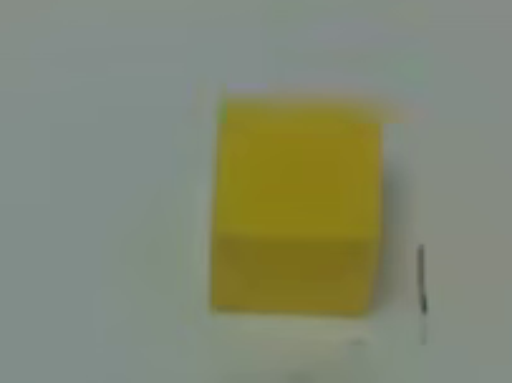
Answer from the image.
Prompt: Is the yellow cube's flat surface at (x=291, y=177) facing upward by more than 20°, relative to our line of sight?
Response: Yes

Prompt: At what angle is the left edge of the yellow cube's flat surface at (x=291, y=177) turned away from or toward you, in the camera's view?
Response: 5° toward me

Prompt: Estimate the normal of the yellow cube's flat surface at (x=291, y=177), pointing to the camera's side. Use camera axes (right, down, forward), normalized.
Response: [0.05, -0.56, -0.83]

